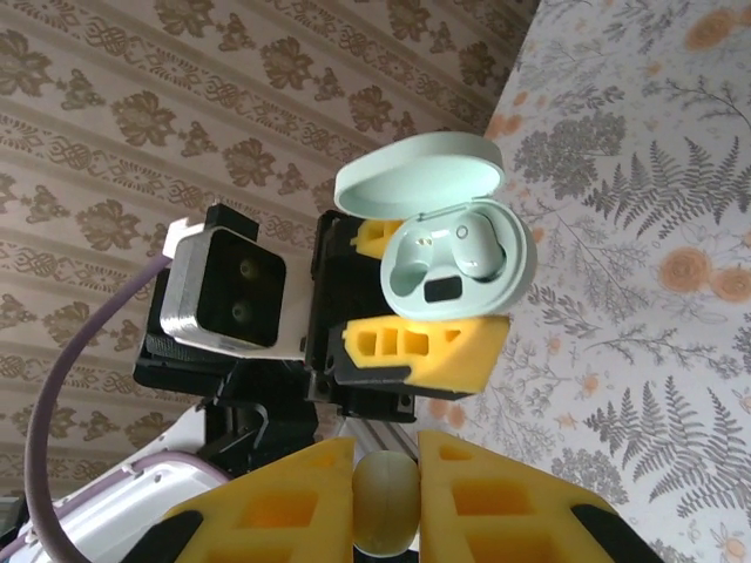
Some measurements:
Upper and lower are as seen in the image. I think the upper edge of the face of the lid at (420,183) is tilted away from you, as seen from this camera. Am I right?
No.
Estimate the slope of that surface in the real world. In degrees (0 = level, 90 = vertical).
79 deg.
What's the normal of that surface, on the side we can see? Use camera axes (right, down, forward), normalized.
[0.01, 0.99, -0.17]
